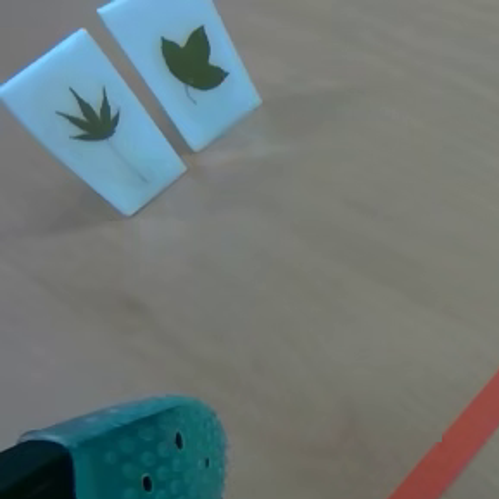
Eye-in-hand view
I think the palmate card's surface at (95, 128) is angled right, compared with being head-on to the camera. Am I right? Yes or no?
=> Yes.
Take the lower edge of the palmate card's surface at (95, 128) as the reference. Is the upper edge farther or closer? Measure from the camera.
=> Closer.
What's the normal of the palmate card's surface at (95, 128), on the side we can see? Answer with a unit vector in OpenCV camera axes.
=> (0.55, 0.40, -0.73)
